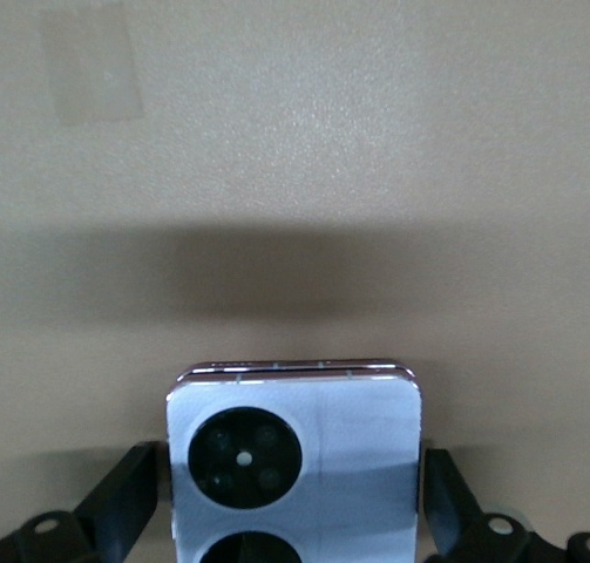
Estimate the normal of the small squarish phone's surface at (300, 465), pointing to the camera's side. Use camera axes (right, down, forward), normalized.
(0.04, 0.14, -0.99)
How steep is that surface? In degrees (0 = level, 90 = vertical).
2°.
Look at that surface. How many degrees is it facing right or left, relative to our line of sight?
4° right.
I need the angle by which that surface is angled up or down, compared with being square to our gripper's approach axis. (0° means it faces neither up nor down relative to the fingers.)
4° down.
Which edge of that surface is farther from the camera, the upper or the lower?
Lower.
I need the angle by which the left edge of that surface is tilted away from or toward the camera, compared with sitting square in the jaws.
5° toward.
